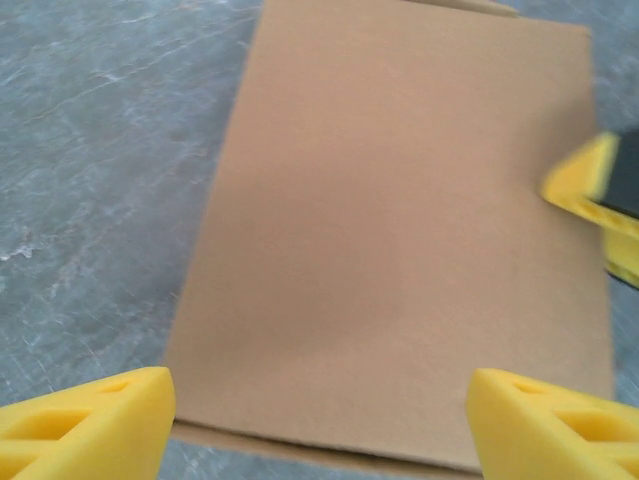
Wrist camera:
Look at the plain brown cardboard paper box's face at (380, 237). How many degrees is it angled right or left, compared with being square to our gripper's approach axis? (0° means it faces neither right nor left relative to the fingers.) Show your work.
Normal (right, down, forward): (0.07, -0.31, -0.95)
Fingers: (0.00, -0.43, 0.90)
Result: right by 7°
